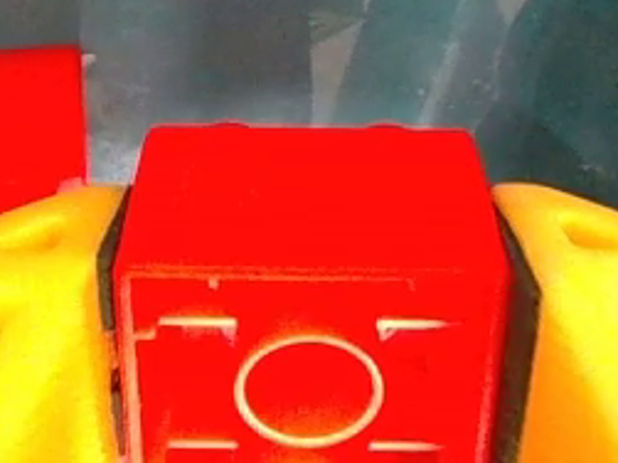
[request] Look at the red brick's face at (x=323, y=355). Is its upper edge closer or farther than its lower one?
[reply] Closer
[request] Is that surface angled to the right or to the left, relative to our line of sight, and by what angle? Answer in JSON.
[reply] {"direction": "right", "degrees": 2}
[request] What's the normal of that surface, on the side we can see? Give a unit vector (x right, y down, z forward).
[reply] [0.02, 0.53, -0.85]
